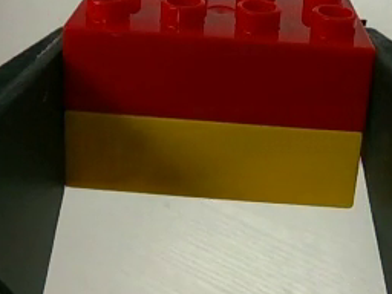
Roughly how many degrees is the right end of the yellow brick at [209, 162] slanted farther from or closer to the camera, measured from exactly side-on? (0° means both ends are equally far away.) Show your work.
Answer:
Ends: right [360, 174]; left [60, 149]
Axis, left to right (right, down, forward): (0.99, 0.08, -0.08)
Result: 4 degrees closer to the camera
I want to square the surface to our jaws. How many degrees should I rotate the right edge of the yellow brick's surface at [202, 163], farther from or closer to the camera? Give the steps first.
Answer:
Normal (right, down, forward): (-0.11, 0.51, -0.86)
Line between the fingertips: (1.00, 0.00, -0.05)
Result: Turn it 4 degrees farther from the camera
